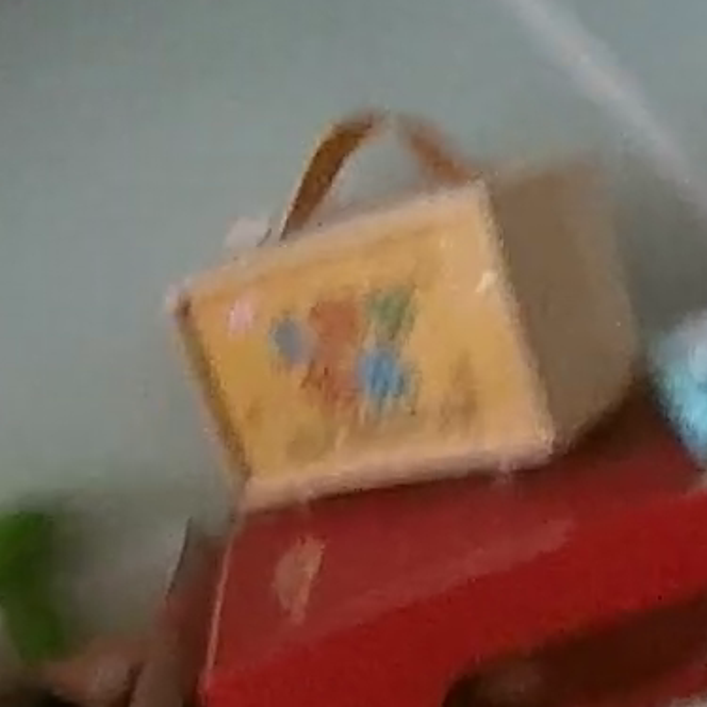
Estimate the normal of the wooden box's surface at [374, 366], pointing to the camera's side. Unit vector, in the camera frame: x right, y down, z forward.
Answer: (-0.57, 0.33, -0.75)
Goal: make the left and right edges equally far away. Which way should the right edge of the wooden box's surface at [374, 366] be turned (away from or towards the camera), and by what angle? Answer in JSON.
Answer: {"turn": "away", "degrees": 36}
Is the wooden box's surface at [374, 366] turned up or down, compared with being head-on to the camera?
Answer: down
